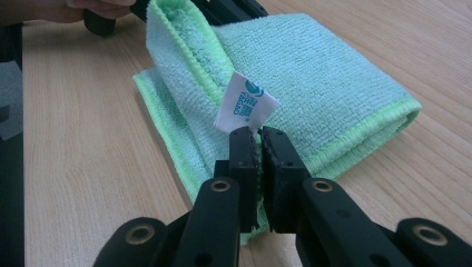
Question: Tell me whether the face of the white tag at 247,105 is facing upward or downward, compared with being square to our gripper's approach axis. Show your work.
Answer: Normal (right, down, forward): x=-0.24, y=0.61, z=-0.76
Fingers: x=-0.01, y=-0.30, z=0.96
Result: Downward

